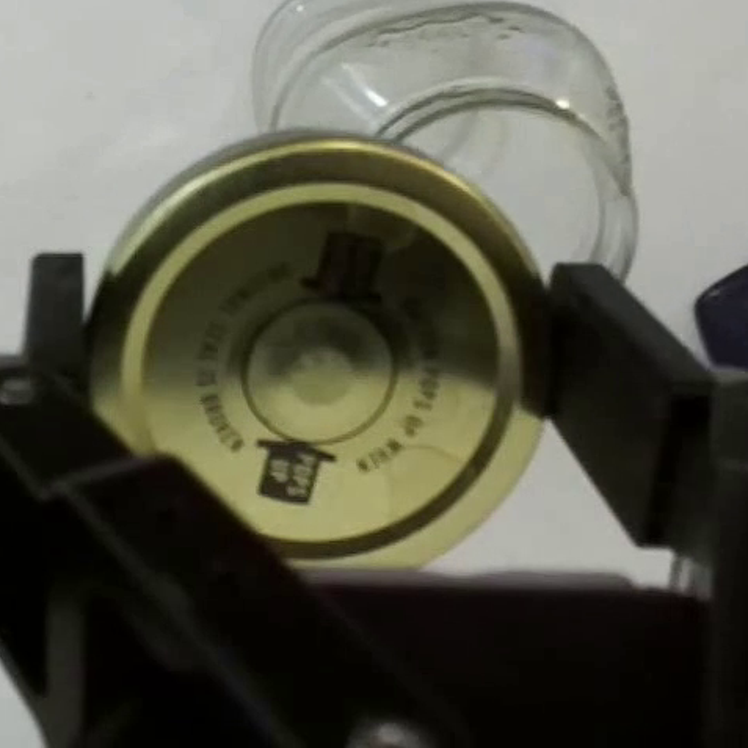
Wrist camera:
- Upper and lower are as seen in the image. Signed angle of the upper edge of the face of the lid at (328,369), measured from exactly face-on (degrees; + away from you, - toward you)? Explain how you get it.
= Normal (right, down, forward): (0.21, 0.23, -0.95)
Result: -13
